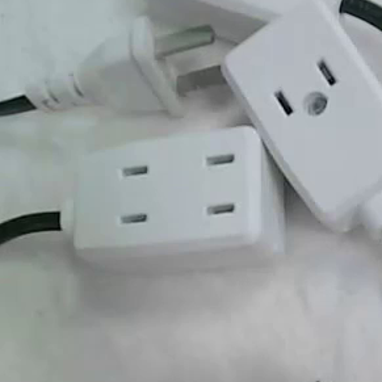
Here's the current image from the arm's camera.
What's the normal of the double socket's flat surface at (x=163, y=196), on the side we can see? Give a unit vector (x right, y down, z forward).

x=-0.46, y=-0.36, z=-0.81

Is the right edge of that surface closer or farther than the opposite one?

Closer.

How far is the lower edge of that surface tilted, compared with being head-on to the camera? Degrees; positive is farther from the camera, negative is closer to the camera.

-24

